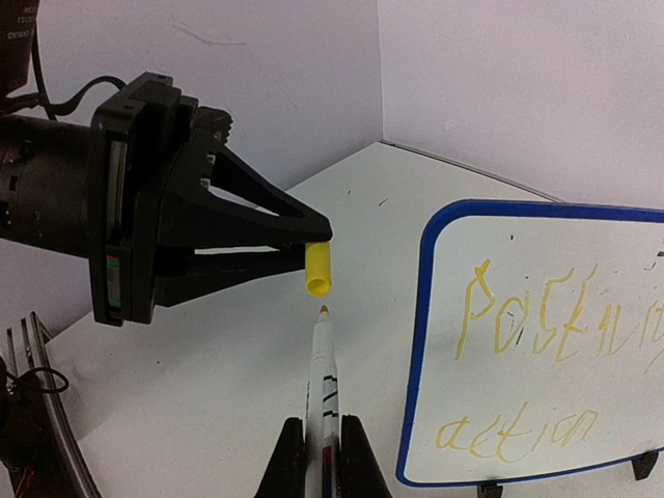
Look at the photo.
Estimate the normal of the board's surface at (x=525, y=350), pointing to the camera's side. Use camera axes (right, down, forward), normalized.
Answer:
x=-0.13, y=0.40, z=-0.91
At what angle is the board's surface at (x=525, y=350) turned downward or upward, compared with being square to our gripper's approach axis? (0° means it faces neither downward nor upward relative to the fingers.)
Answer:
2 deg up.
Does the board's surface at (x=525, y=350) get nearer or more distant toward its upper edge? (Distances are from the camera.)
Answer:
Nearer.
